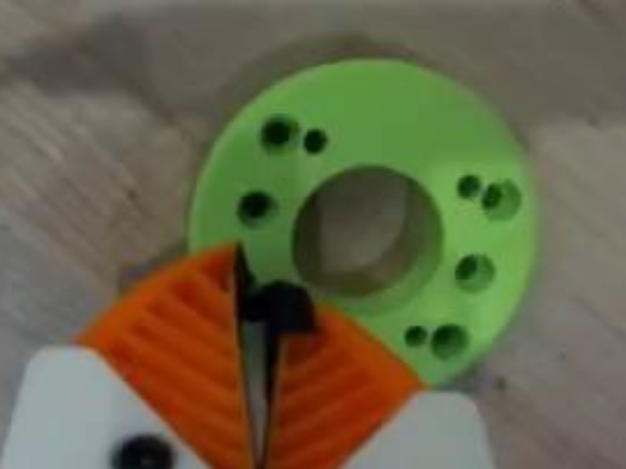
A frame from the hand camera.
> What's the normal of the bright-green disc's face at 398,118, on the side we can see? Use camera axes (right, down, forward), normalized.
(0.13, 0.18, -0.98)
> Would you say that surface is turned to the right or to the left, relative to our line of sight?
right
